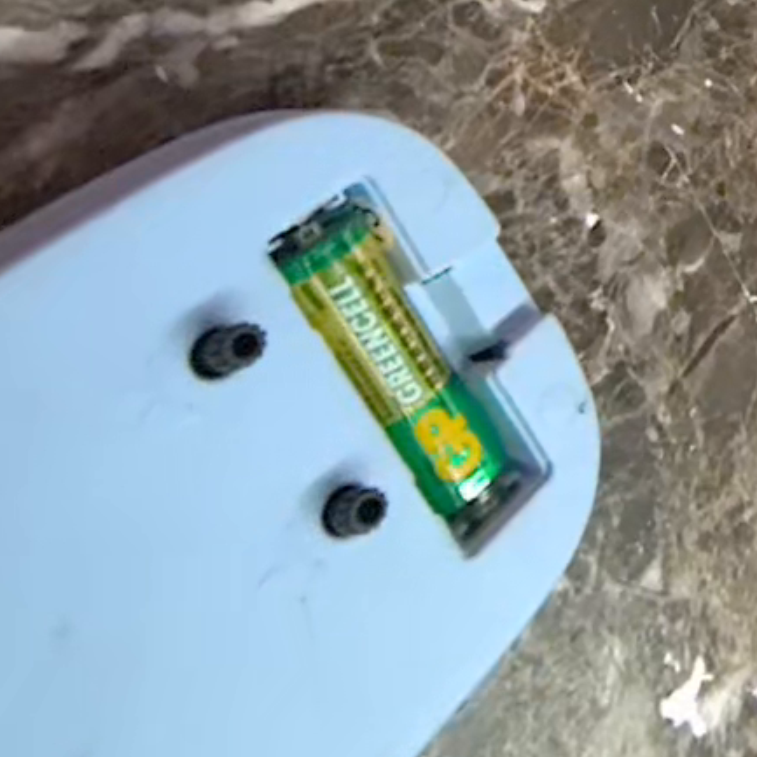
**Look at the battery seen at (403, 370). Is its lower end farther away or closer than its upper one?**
farther away

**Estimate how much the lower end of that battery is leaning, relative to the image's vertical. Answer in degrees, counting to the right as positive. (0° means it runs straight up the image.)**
31

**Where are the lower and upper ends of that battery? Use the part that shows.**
(498, 526) and (307, 213)

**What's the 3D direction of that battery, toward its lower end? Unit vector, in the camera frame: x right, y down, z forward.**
[0.52, 0.80, 0.28]

